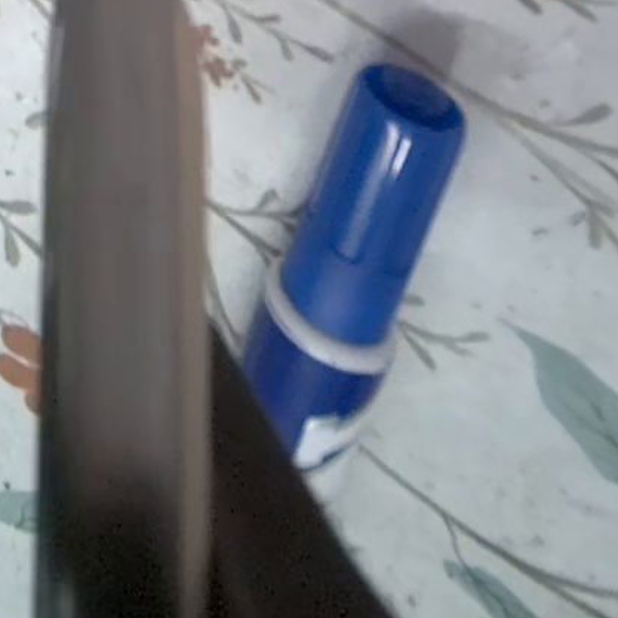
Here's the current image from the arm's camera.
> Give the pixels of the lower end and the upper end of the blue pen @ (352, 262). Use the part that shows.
(282, 471) and (416, 72)
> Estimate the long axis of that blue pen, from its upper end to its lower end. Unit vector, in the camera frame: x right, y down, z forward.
x=-0.34, y=0.76, z=0.55
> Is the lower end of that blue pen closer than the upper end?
No.
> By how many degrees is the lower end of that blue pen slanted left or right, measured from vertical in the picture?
19° left.
